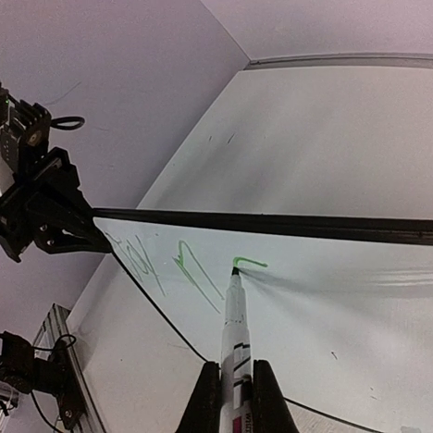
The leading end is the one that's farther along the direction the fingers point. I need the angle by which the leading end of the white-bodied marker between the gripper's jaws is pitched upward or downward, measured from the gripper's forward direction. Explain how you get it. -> Ends: upper (235, 267); lower (235, 432)
Axis, lower to upper (right, down, forward): x=0.06, y=-0.32, z=0.94
Fingers: x=0.06, y=-0.46, z=0.89
Result: down by 8°
